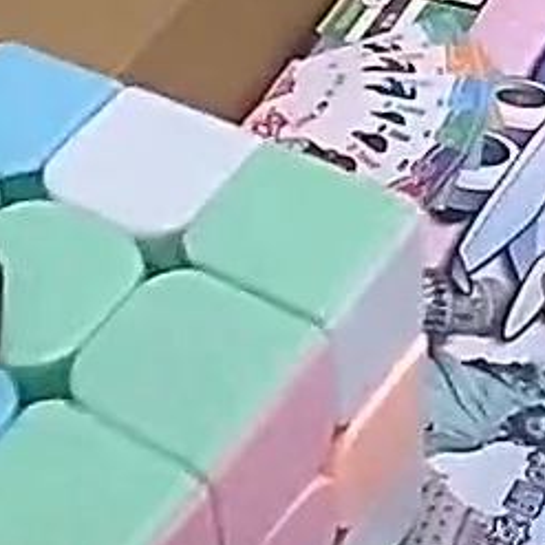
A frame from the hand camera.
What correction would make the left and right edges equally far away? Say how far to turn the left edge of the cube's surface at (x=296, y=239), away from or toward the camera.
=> turn it toward the camera by 2 deg
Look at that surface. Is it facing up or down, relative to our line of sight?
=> up
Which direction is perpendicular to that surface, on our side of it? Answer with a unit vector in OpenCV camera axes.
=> (-0.04, -0.67, -0.75)
